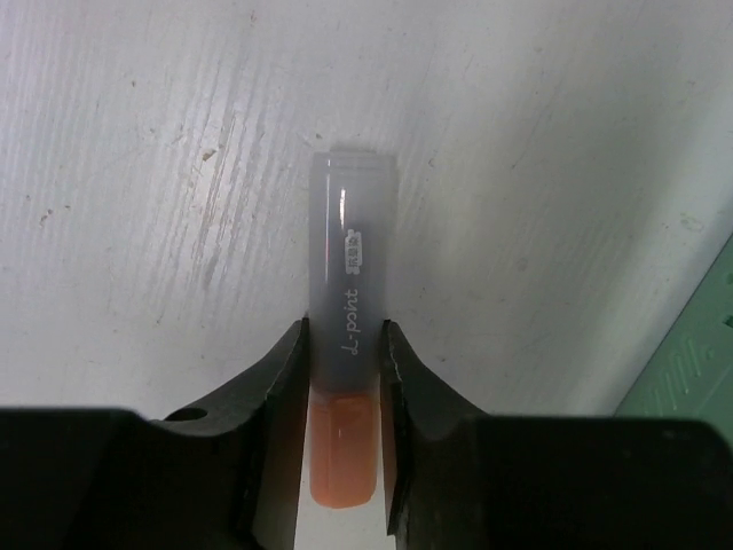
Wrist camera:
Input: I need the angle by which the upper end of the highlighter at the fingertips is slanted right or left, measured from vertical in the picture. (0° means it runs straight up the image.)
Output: 1° right.
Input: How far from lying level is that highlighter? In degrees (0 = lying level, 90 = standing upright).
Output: 6°.
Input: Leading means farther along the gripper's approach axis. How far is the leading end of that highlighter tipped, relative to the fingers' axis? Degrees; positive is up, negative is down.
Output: 49
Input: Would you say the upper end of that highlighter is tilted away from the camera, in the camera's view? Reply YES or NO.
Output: NO
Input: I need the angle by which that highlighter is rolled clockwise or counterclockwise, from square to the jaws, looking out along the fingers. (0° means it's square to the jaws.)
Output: 1° clockwise.
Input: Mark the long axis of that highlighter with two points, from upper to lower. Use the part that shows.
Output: <349, 152> and <345, 508>
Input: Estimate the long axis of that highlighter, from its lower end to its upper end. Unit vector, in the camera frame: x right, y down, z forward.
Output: [0.02, -0.99, -0.16]
